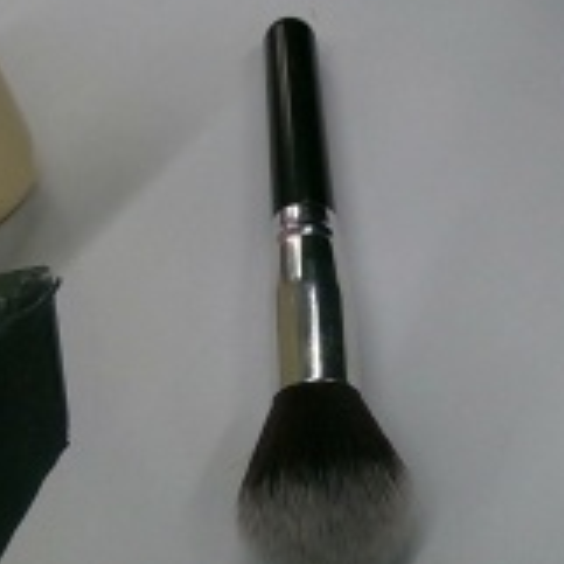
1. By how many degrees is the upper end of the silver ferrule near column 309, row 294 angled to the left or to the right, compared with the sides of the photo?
4° to the left.
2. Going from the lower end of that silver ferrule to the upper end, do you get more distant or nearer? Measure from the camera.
More distant.
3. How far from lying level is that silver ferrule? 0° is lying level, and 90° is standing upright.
3°.
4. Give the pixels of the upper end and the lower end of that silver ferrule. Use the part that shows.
column 304, row 205 and column 315, row 385
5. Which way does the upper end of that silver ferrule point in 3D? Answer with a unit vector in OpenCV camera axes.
(-0.03, -0.81, 0.59)
